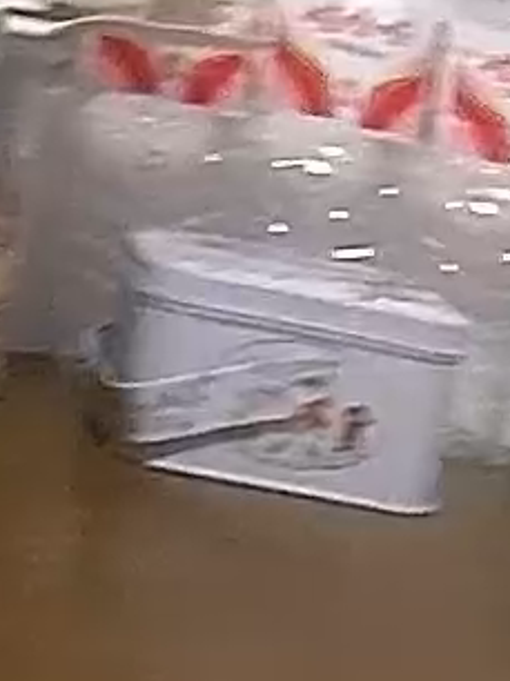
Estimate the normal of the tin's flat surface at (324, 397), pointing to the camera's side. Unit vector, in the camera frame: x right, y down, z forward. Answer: [0.20, 0.15, -0.97]
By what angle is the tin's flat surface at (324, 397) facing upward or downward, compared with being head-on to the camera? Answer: 11 deg down
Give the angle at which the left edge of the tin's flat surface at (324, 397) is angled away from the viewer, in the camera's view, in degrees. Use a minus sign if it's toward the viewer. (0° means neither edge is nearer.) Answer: -14
